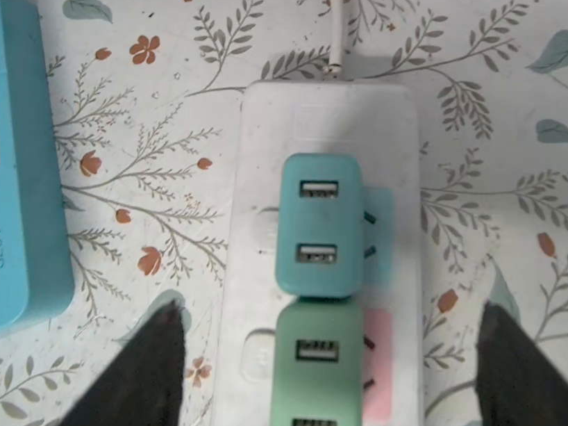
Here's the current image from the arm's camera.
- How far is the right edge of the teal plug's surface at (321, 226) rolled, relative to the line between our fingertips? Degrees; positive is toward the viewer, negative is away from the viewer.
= 6
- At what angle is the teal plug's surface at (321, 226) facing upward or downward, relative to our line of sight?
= 2° up
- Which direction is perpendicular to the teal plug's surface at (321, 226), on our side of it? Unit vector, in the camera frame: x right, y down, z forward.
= x=-0.19, y=-0.07, z=-0.98
